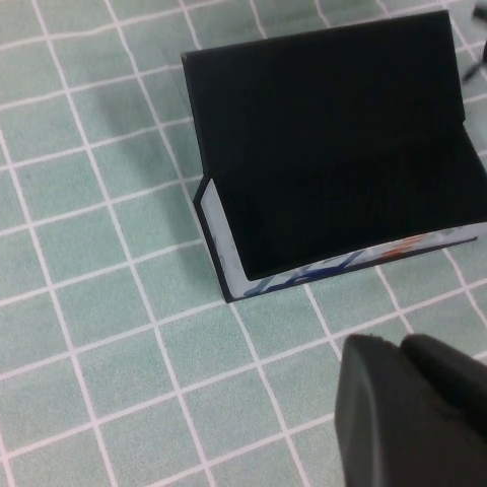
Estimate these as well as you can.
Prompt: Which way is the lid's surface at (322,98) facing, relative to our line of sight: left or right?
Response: Right

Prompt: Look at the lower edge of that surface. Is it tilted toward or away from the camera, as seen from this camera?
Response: Toward

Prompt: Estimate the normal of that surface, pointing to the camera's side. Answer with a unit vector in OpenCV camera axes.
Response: x=0.29, y=-0.11, z=-0.95

